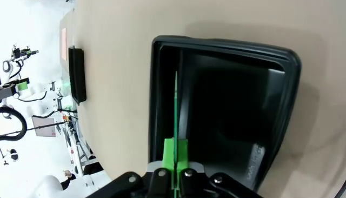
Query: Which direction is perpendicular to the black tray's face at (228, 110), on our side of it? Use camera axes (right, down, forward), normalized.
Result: (-0.78, 0.15, -0.61)
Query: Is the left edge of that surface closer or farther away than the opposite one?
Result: Farther away.
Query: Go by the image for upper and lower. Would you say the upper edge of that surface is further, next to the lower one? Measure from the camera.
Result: No.
